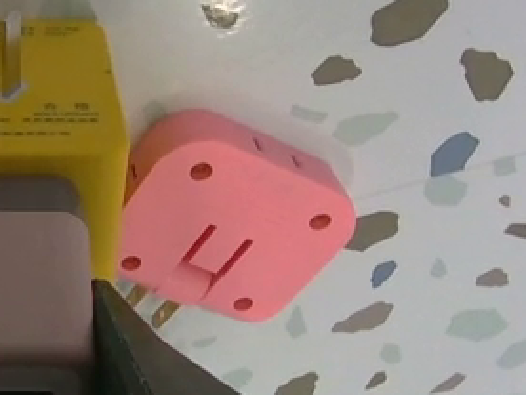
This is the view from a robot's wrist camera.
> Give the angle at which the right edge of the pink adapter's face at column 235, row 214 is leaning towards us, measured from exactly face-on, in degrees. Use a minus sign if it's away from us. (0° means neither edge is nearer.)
-17
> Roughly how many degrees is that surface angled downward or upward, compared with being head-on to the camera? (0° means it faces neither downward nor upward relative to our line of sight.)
40° down.
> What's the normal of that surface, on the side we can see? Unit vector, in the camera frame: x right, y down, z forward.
[0.26, 0.60, -0.76]
